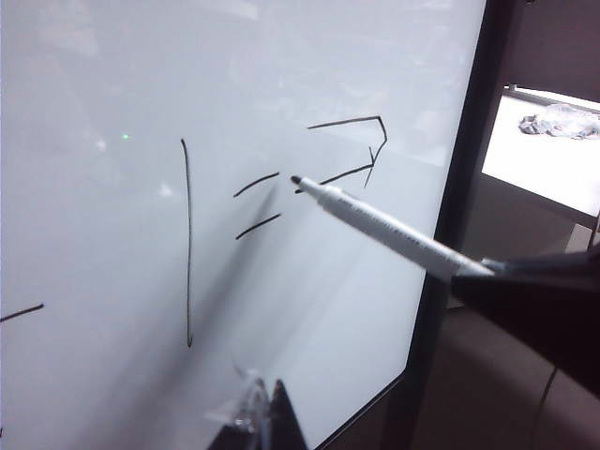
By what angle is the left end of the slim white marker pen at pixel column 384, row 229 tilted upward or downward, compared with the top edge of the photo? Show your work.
Ends: left column 292, row 177; right column 486, row 285
Result: Upward by 29 degrees.
